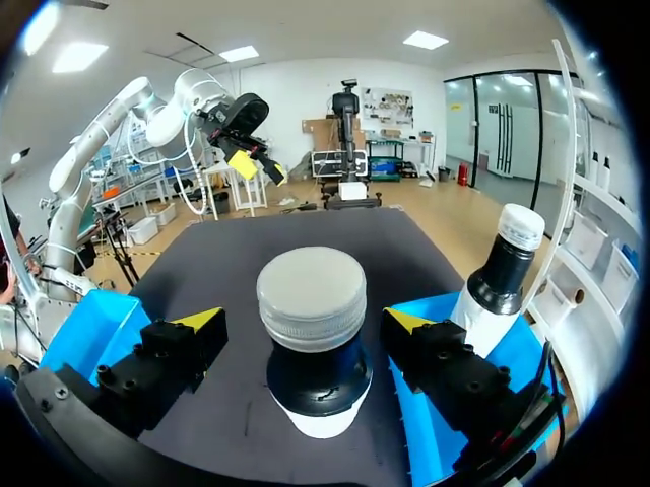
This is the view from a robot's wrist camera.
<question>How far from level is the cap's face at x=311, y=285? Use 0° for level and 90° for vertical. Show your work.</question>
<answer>Normal (right, down, forward): (-0.06, -0.81, -0.58)
Up: (-0.04, -0.86, -0.51)
Result: 5°.</answer>
